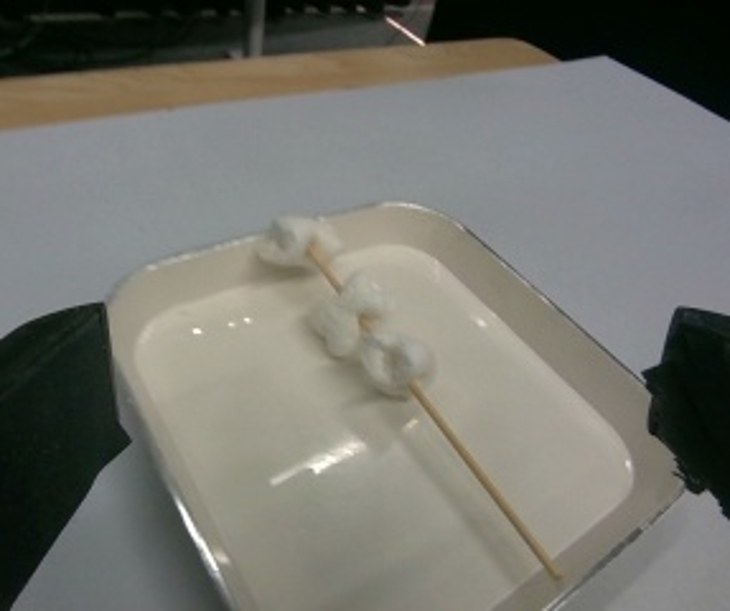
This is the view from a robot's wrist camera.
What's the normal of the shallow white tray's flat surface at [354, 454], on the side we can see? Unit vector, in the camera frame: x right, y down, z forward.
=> (0.19, -0.69, -0.70)
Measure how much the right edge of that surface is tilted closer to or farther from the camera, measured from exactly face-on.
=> 12° farther from the camera.
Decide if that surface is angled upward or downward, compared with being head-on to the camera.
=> Upward.
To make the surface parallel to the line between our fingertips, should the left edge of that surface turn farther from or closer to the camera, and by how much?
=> Turn it 9° farther from the camera.
